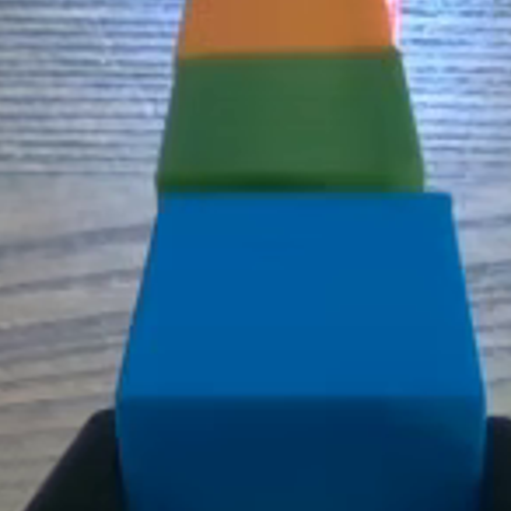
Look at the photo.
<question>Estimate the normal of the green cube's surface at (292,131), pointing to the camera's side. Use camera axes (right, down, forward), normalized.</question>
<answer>x=-0.12, y=-0.69, z=-0.72</answer>
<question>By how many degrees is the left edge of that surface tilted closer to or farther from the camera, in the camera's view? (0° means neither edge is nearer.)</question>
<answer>9° farther.</answer>
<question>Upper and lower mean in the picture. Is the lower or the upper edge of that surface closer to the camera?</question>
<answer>Lower.</answer>
